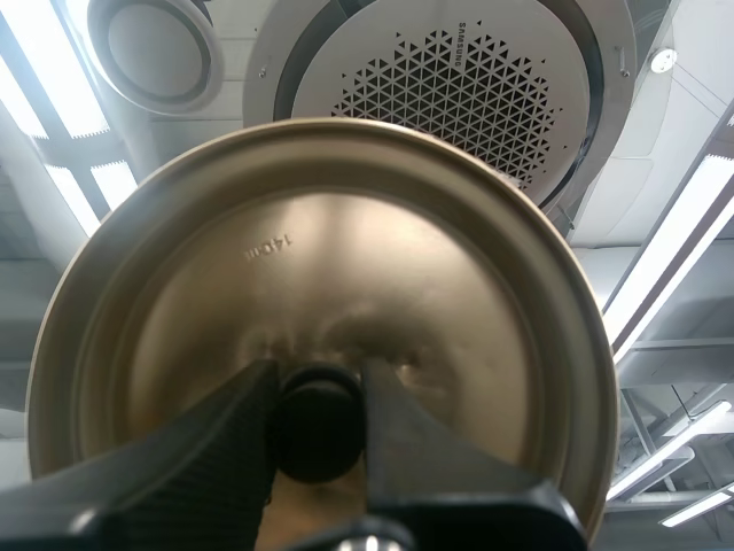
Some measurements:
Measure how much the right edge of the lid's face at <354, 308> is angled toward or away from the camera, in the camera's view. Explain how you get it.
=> Normal (right, down, forward): [-0.03, -0.03, -1.00]
Result: 3 deg toward.
